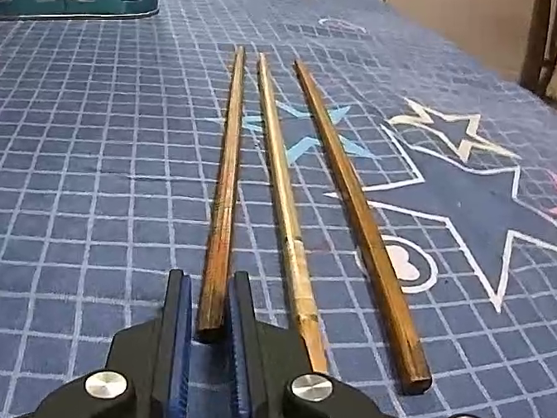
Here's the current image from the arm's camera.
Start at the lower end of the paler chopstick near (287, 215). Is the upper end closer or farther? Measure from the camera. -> Farther.
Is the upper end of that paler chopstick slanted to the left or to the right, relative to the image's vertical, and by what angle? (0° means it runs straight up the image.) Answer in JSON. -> {"direction": "left", "degrees": 9}
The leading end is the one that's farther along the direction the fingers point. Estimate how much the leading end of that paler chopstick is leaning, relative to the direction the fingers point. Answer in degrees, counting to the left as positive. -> -3
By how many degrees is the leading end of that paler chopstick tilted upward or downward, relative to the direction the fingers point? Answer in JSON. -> {"direction": "up", "degrees": 14}
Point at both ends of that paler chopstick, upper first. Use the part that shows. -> (259, 55) and (310, 376)
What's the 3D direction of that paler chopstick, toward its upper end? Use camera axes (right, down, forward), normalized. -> [-0.08, -0.57, 0.82]
